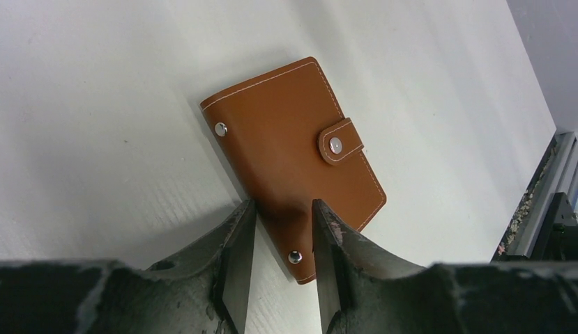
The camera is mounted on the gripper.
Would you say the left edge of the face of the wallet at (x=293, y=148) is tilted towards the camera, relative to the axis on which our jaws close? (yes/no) Yes
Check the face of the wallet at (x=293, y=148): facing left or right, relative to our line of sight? Right
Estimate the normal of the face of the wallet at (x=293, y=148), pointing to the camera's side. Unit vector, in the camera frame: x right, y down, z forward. x=0.56, y=-0.14, z=-0.81
